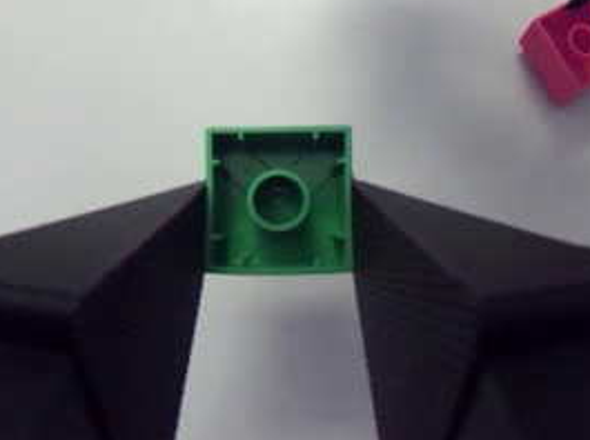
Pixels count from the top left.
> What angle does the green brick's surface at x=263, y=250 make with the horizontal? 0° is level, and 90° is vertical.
10°
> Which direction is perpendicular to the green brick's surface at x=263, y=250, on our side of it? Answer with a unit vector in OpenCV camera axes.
[0.03, 0.06, -1.00]
